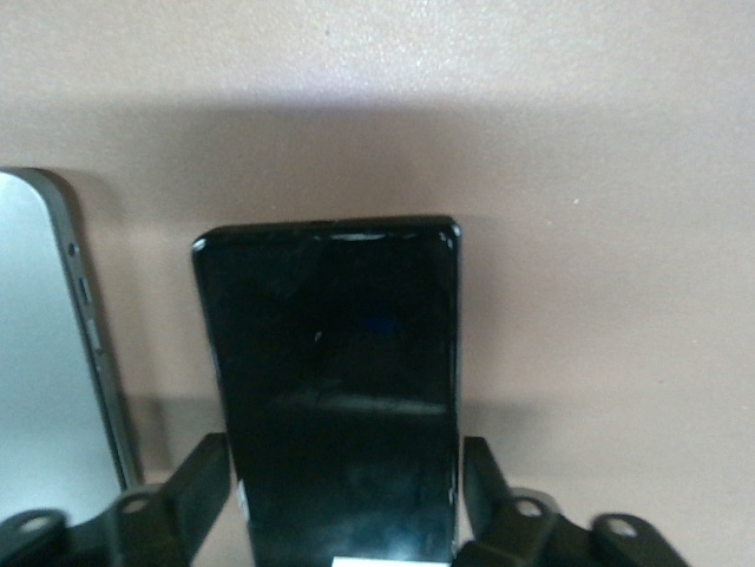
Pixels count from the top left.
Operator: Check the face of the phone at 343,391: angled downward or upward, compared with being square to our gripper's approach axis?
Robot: downward
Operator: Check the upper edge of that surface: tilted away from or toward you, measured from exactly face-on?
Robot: toward me
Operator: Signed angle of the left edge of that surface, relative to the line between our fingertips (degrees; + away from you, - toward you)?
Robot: 3
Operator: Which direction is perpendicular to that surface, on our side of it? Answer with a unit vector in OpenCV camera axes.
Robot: [-0.05, 0.31, -0.95]
